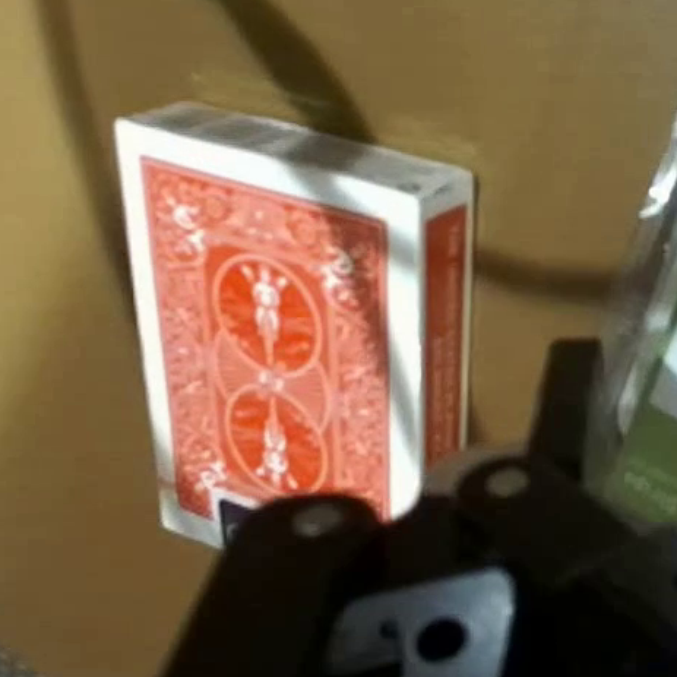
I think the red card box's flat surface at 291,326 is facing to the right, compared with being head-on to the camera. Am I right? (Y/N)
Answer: N
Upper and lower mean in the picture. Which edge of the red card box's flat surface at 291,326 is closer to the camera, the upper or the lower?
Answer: Upper.
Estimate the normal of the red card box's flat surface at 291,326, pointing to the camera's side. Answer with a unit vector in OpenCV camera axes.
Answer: (-0.59, 0.40, -0.70)
